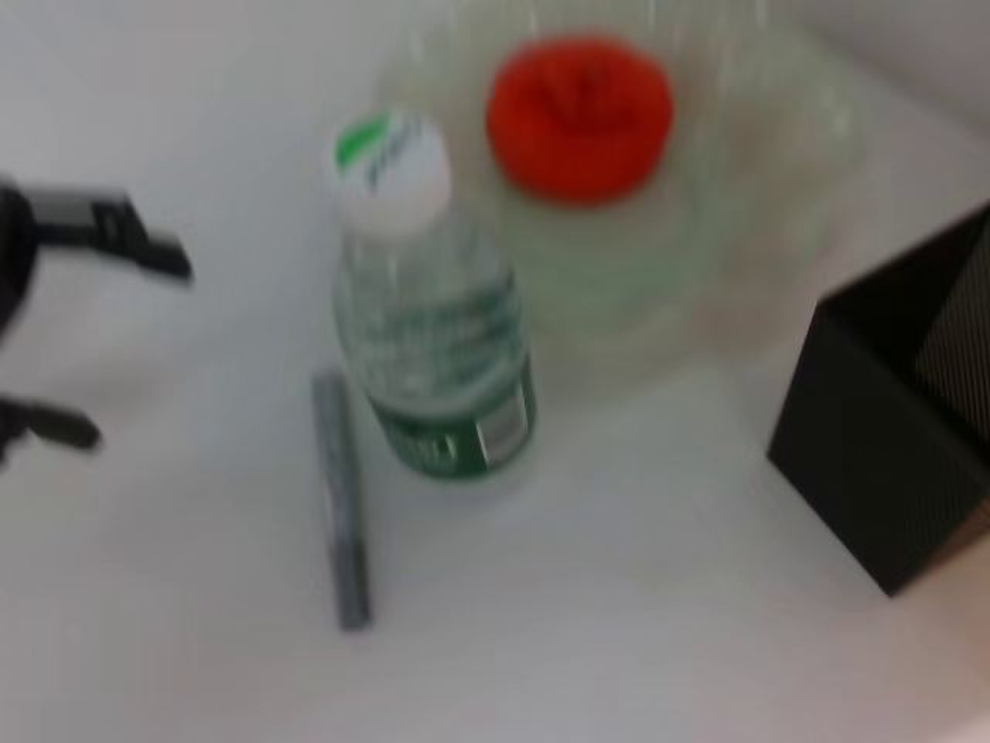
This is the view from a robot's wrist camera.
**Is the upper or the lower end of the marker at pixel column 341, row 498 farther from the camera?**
Upper

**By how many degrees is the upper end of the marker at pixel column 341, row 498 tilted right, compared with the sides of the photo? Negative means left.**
-6

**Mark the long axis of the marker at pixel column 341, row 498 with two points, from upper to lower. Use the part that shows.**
column 327, row 371 and column 355, row 631

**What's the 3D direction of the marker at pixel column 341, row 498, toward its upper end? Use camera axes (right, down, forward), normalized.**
(-0.18, -0.87, 0.46)

